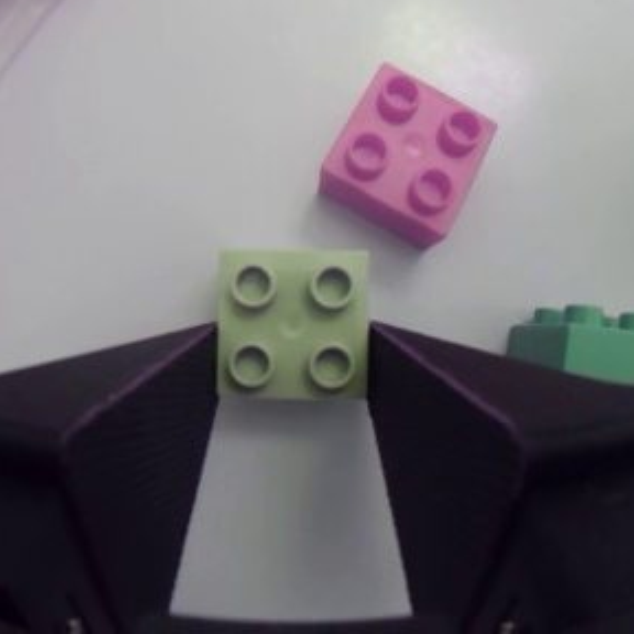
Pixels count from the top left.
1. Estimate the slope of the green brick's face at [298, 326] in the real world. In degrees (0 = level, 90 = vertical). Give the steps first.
Normal (right, down, forward): (0.05, 0.05, -1.00)
Up: (0.02, 0.00, -1.00)
Result: 4 degrees
